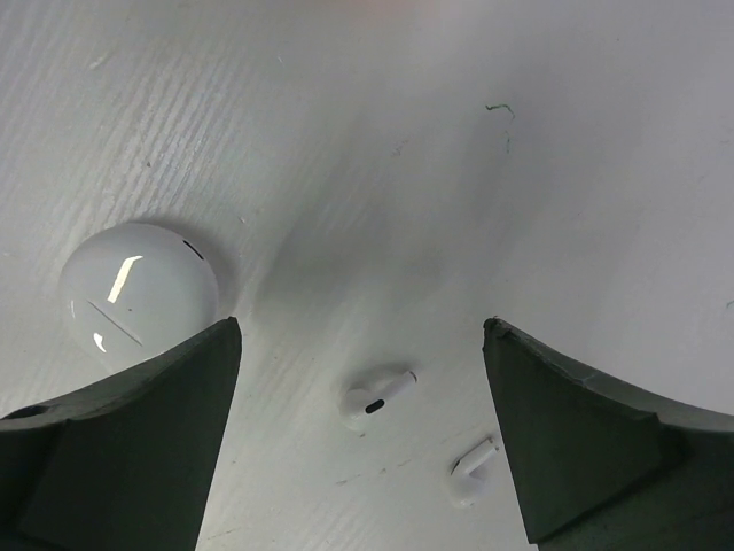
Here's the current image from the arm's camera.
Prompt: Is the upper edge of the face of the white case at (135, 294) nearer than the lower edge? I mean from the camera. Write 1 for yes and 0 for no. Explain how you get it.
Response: Normal (right, down, forward): x=0.11, y=0.28, z=-0.95
Result: 1

